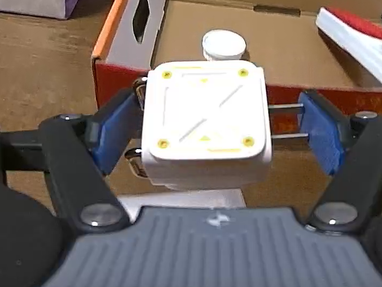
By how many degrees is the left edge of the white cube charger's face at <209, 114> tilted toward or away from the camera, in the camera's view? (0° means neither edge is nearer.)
away from the camera by 3 degrees
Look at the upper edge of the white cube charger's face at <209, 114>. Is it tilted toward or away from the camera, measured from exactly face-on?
away from the camera
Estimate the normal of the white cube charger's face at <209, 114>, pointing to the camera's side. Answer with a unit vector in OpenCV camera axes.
[-0.07, -0.49, -0.87]
